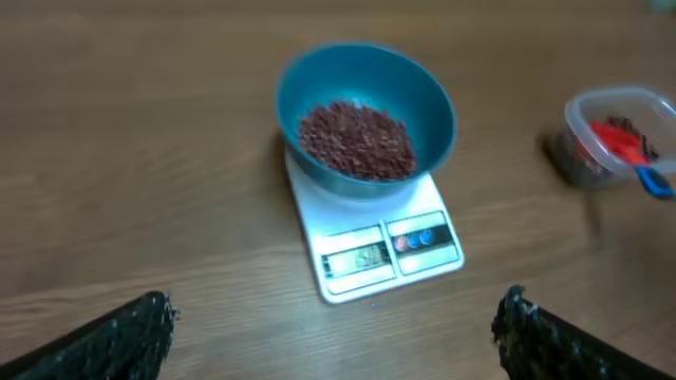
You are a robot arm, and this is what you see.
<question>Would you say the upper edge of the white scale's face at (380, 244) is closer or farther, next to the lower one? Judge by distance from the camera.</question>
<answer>Farther.</answer>
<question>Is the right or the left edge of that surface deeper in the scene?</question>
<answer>The right edge.</answer>
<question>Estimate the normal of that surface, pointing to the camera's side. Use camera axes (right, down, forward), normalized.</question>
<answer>(0.18, -0.39, -0.90)</answer>
